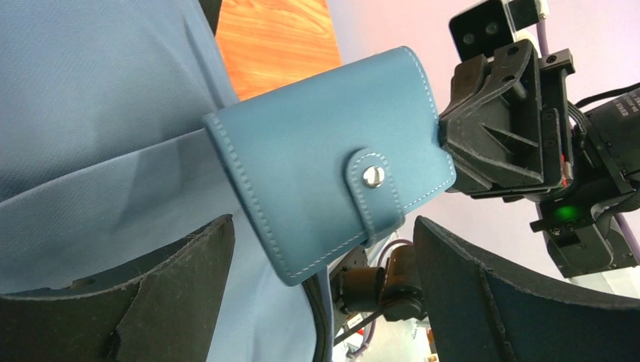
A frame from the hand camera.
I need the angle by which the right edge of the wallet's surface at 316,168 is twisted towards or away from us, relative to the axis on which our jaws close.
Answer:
21° away.
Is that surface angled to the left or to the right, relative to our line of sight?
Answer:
Right.
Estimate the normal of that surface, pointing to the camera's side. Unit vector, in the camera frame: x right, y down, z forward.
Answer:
(0.34, -0.03, -0.94)
